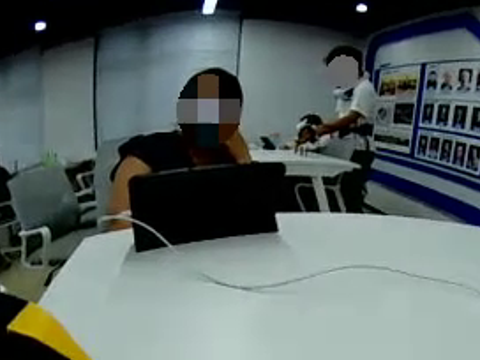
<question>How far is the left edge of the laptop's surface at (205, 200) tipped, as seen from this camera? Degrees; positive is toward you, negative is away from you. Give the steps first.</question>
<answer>Normal (right, down, forward): x=0.31, y=0.37, z=-0.88
Result: 15</answer>
